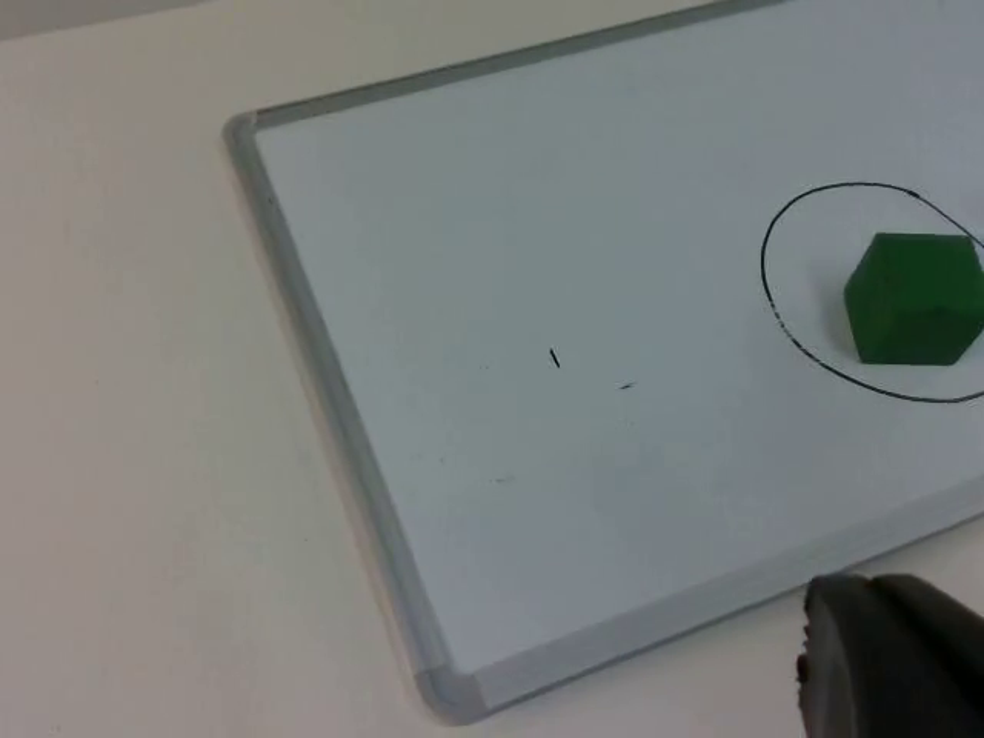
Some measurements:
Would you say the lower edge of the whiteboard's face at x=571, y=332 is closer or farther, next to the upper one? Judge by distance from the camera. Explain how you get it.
Normal (right, down, forward): [0.04, -0.57, -0.82]
Result: Closer.

